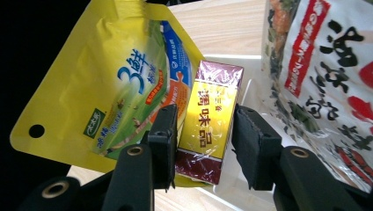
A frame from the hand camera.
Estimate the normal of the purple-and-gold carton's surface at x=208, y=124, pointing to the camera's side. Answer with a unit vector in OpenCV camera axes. x=-0.20, y=-0.22, z=-0.96
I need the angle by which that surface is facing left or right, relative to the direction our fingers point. Left by 14°
